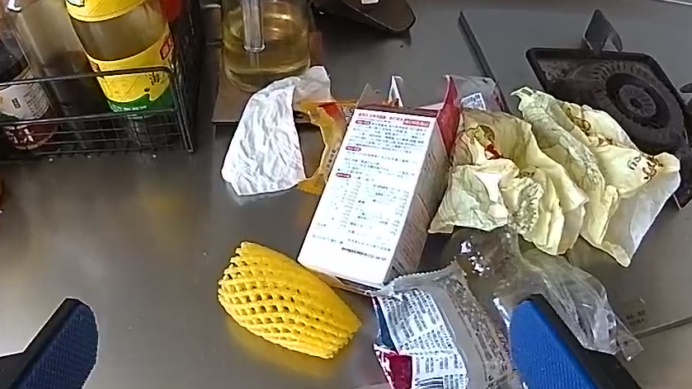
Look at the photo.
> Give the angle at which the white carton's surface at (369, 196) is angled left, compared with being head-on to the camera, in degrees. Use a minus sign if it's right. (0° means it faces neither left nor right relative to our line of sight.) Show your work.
Normal (right, down, forward): (-0.34, -0.41, -0.85)
Result: 19
